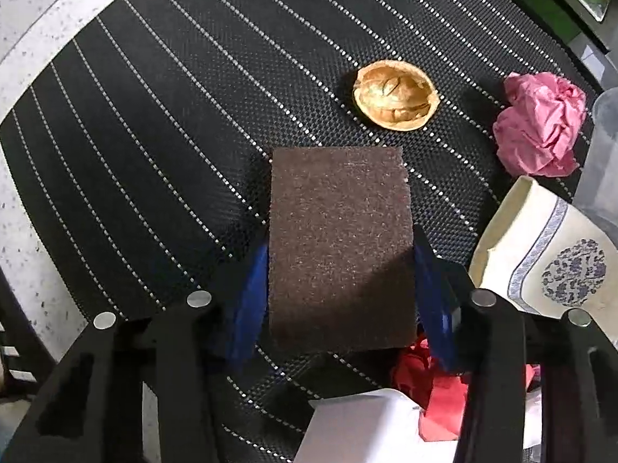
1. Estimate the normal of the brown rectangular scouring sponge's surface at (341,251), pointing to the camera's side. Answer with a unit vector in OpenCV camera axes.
x=-0.06, y=-0.13, z=-0.99
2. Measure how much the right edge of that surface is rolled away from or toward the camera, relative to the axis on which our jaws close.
Away by 1 degree
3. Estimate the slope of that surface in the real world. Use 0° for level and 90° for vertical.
8 degrees
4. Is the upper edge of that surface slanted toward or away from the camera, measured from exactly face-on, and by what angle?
Away by 4 degrees
